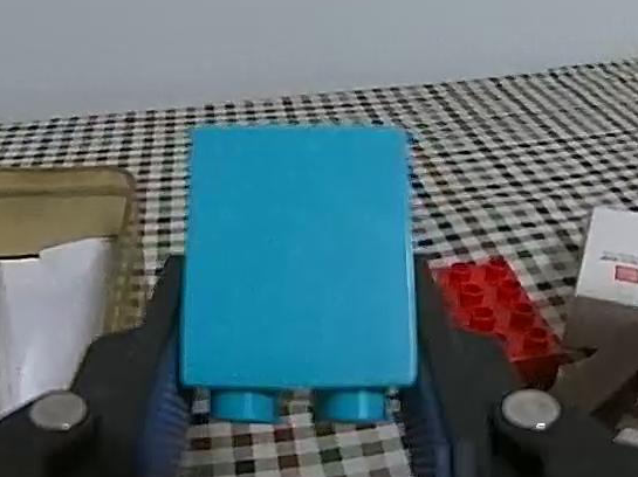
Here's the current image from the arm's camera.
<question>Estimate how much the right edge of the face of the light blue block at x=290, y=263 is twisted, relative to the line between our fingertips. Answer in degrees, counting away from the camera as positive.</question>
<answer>0</answer>
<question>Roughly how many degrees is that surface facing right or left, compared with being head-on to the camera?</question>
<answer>1 degree right</answer>
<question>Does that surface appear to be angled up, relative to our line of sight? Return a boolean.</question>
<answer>True</answer>
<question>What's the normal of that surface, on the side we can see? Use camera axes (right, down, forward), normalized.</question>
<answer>[0.05, -0.24, -0.97]</answer>
